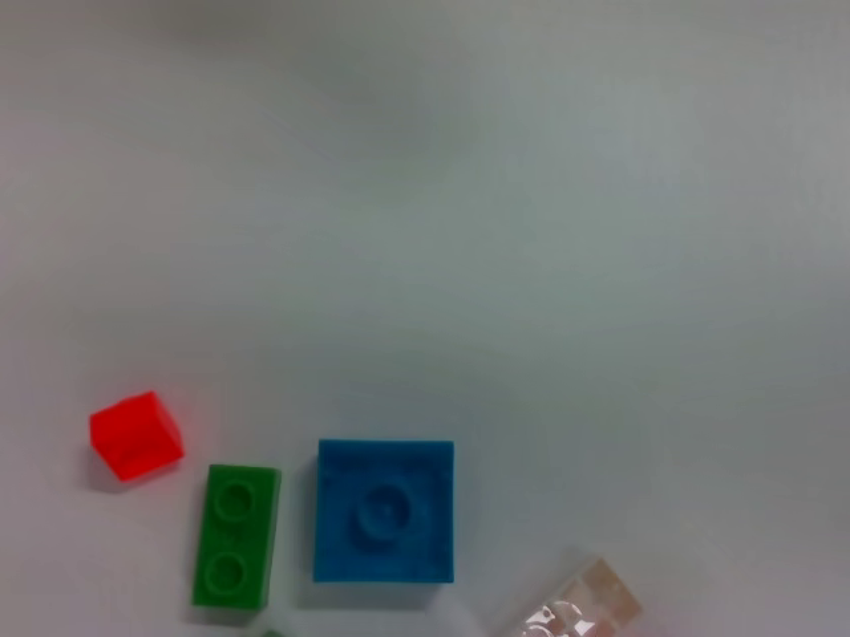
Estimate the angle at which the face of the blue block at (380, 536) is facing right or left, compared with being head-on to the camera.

3° left

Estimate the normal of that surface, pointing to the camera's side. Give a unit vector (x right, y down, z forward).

[0.01, -0.22, -0.97]

